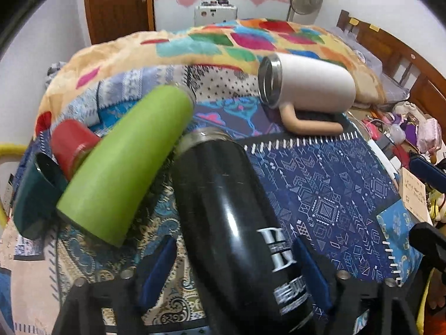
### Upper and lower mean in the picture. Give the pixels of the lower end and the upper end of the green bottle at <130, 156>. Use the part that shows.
<89, 235> and <186, 87>

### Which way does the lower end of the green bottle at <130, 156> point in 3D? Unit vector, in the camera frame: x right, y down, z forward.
(-0.27, 0.76, -0.59)

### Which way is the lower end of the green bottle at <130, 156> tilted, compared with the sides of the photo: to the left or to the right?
Left

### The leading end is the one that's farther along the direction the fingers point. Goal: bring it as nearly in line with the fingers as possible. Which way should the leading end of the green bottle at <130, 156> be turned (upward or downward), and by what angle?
Turn it 43° down

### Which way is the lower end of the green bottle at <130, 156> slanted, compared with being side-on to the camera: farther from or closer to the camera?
Closer

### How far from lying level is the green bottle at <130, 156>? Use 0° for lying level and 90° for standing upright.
1°

